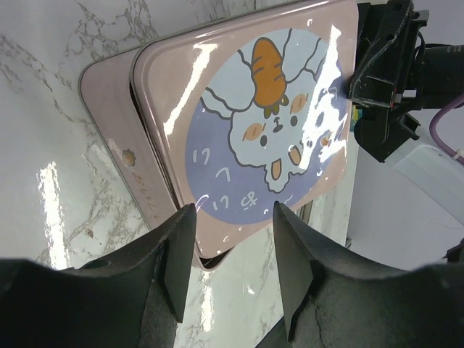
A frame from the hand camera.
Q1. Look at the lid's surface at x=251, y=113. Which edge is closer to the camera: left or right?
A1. the left edge

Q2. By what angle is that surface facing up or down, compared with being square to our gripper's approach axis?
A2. 18° up

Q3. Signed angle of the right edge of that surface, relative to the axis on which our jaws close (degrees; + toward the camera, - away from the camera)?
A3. -34

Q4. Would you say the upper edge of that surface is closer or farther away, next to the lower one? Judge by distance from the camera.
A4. closer

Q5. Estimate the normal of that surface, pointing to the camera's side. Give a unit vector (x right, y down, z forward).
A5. x=0.56, y=0.43, z=-0.71

